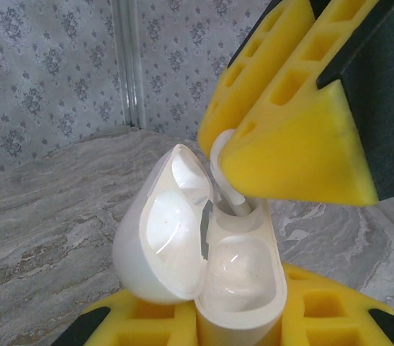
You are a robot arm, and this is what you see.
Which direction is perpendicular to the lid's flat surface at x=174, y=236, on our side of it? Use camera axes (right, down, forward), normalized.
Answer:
[0.73, -0.58, -0.36]
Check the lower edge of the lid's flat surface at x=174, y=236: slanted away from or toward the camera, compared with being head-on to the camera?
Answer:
Toward the camera.
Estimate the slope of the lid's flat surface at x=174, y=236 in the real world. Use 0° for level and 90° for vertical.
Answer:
46°.
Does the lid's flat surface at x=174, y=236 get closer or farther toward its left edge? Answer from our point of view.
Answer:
Closer.
